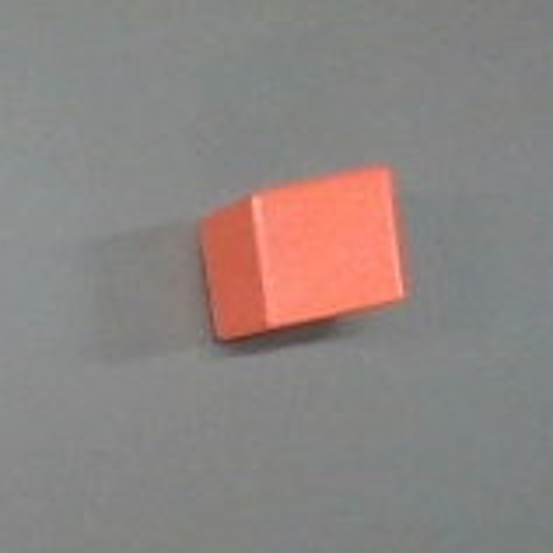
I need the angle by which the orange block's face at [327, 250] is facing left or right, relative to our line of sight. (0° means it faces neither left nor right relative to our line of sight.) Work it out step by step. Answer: Normal (right, down, forward): [0.42, -0.13, -0.90]
Result: right by 26 degrees
